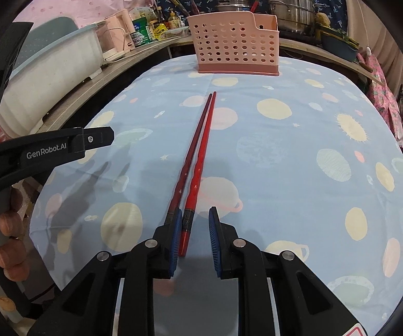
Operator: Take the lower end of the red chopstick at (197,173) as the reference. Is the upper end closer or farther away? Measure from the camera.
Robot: Farther away.
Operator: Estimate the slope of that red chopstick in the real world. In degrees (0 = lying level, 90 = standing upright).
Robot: 0 deg.
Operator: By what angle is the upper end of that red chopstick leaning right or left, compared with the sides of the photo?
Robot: 12 deg right.
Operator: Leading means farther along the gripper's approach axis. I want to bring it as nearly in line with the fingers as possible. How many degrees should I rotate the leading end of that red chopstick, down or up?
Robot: Turn it 42 deg down.
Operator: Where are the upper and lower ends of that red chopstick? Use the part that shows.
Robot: (214,91) and (180,256)
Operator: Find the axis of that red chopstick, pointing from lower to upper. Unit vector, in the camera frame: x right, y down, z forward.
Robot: (0.16, -0.80, 0.57)
